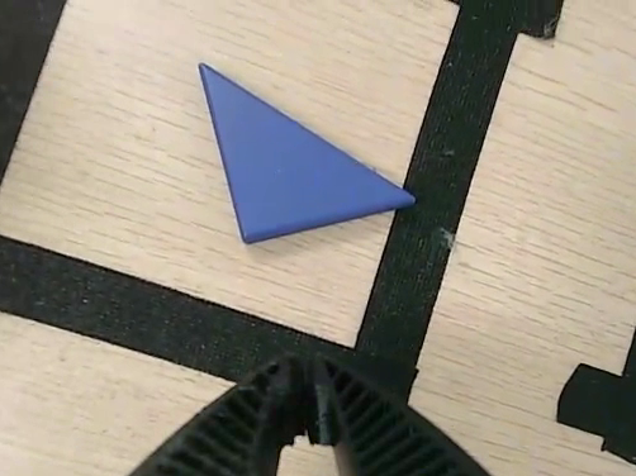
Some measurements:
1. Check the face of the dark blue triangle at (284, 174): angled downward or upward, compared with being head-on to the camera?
Upward.
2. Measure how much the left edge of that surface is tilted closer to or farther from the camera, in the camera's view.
0°.
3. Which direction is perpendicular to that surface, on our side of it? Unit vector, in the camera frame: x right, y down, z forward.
[0.05, -0.11, -0.99]
